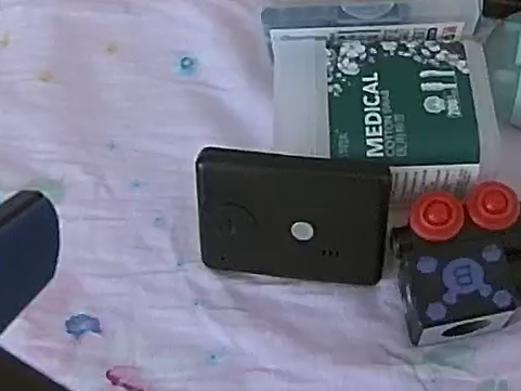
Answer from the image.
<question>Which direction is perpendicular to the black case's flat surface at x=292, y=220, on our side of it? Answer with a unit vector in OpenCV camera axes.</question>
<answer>[-0.18, 0.55, -0.81]</answer>
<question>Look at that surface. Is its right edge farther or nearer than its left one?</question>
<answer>Nearer.</answer>
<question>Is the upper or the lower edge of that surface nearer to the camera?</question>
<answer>Upper.</answer>
